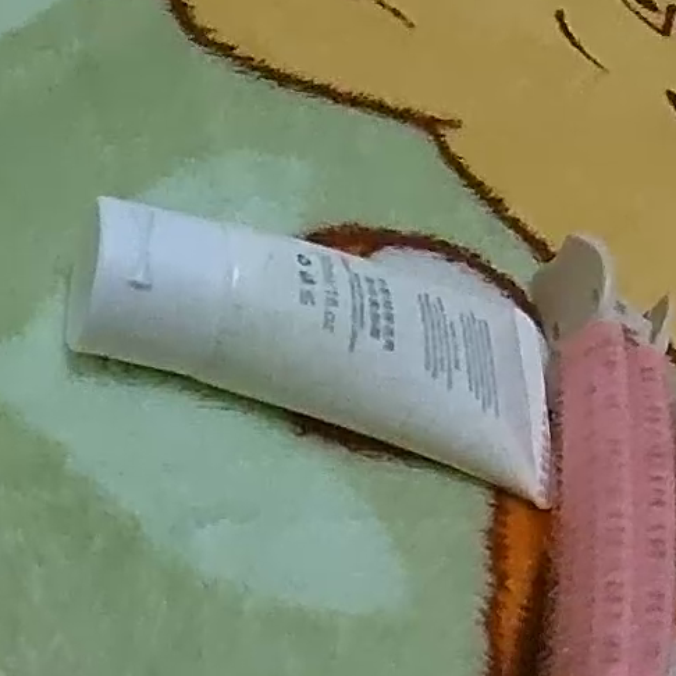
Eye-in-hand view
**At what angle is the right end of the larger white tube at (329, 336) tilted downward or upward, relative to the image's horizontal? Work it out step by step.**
Ends: right (572, 430); left (75, 267)
Result: down by 18°

